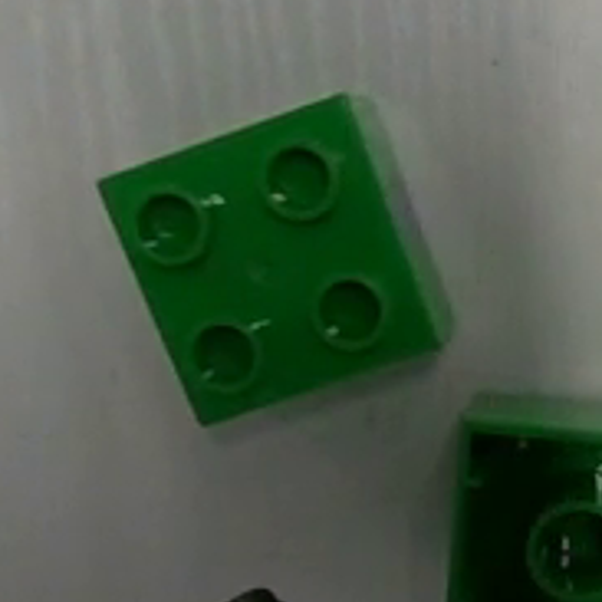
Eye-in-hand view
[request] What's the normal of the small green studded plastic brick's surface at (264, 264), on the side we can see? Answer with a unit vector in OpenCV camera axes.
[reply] x=-0.20, y=0.10, z=-0.97
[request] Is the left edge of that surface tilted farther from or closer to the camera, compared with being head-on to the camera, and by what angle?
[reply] farther by 13°
